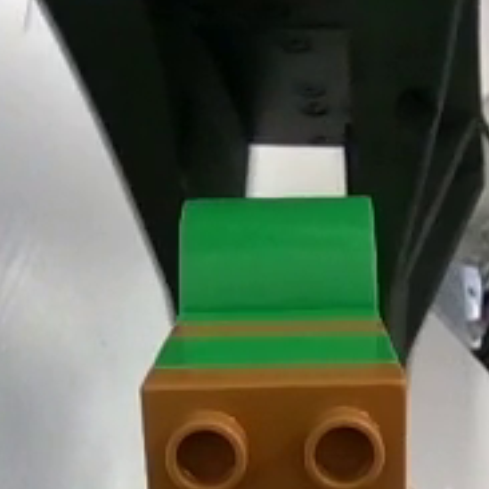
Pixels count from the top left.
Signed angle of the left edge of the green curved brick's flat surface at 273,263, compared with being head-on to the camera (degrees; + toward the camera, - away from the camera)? -7
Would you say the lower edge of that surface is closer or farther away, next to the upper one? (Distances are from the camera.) closer
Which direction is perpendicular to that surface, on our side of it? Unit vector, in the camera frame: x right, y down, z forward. [-0.13, -0.60, -0.79]
